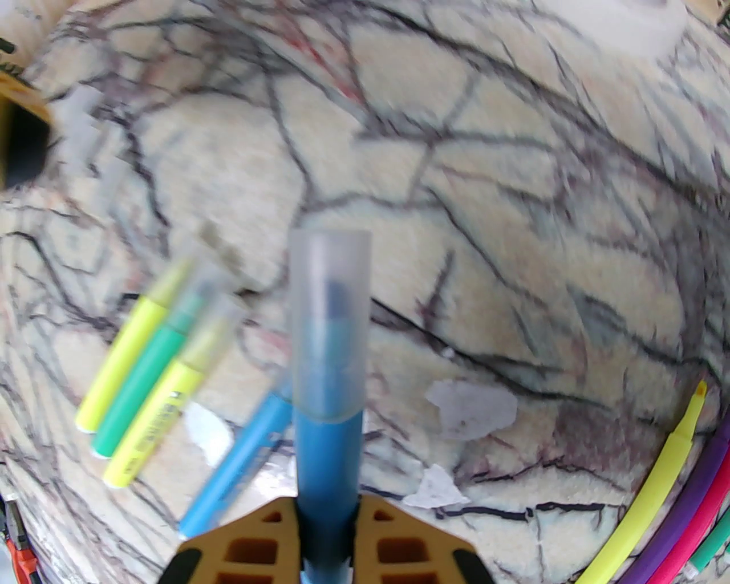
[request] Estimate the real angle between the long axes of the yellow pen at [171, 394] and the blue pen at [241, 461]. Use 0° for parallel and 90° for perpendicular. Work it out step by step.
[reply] Ends: upper [239, 301]; lower [109, 486]
Axis, lower to upper (right, down, forward): (0.63, -0.77, 0.00)
Other ends: upper [297, 379]; lower [186, 540]
Other axis, lower to upper: (0.55, -0.83, 0.00)
Result: 6 degrees
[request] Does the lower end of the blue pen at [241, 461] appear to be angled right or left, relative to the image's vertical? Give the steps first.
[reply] Ends: lower [186, 540]; upper [297, 379]
Result: left
